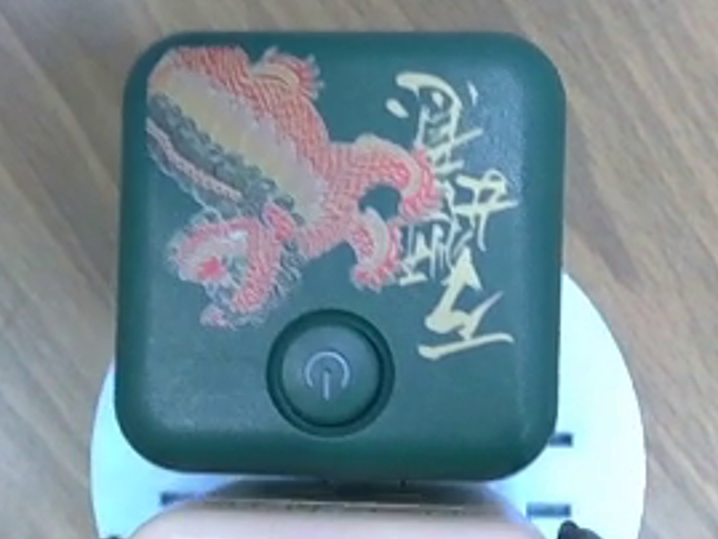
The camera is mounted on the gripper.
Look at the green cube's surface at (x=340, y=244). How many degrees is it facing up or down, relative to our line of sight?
up by 9°
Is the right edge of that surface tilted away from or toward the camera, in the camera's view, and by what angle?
toward by 4°
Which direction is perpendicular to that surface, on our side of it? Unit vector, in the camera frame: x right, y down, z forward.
(-0.04, -0.13, -0.99)
